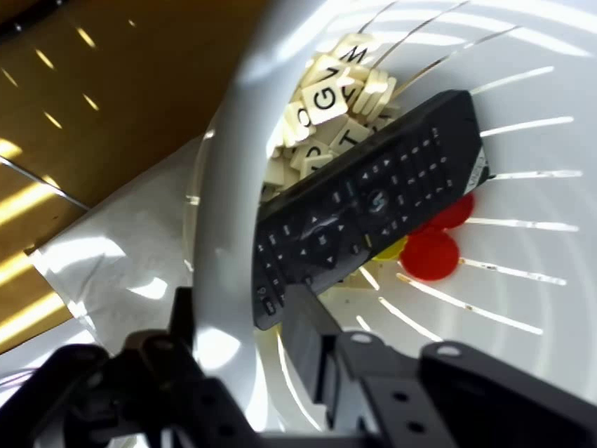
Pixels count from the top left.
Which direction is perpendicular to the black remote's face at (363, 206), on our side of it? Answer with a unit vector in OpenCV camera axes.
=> (0.53, 0.16, -0.84)
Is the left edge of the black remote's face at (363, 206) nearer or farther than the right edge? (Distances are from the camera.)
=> nearer
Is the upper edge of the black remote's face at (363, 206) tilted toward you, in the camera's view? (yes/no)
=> yes
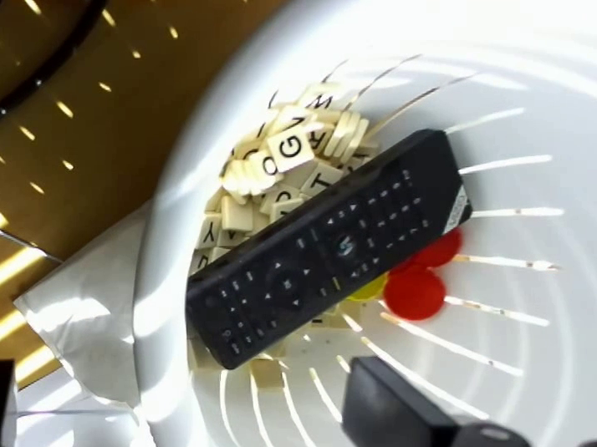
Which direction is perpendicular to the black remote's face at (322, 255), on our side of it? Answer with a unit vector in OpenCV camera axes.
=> (0.50, 0.14, -0.86)
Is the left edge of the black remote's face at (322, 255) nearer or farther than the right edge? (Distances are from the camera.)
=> nearer
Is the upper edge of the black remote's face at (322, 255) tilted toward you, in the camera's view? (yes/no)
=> yes
